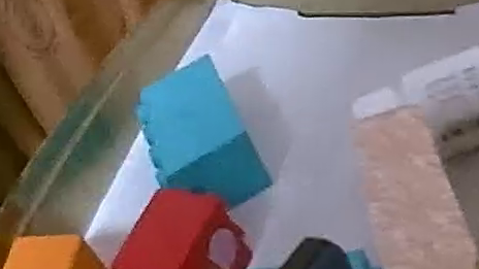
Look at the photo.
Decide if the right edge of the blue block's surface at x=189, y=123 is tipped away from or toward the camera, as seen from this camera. toward
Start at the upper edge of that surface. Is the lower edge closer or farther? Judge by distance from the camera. closer
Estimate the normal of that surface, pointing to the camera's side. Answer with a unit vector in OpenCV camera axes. (-0.39, -0.68, -0.62)
